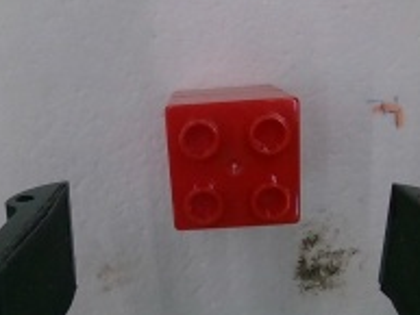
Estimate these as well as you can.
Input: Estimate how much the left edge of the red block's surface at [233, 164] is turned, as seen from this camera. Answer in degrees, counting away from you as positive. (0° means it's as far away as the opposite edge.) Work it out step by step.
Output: Normal (right, down, forward): (0.04, 0.14, -0.99)
Result: -5
